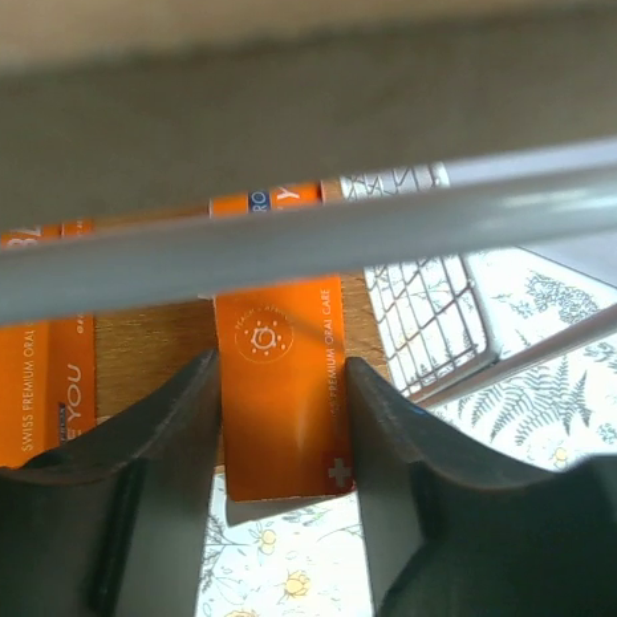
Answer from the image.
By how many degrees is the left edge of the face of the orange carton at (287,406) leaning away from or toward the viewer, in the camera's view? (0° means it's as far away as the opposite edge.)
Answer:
Toward by 1°.
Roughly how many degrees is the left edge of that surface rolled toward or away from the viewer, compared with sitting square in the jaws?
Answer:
Toward by 1°.
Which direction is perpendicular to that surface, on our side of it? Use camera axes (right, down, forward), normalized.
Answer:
x=0.05, y=-0.24, z=-0.97
